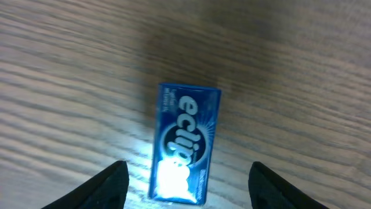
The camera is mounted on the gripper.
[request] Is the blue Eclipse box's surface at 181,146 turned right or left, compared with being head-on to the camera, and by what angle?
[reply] Left by 3°
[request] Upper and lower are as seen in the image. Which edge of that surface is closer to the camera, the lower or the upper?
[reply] The upper edge
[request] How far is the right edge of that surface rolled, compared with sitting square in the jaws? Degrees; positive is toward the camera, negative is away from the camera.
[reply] 1
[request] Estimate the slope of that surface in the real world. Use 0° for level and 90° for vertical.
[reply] 1°
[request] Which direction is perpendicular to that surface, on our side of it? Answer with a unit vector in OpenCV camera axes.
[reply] (-0.03, 0.13, -0.99)
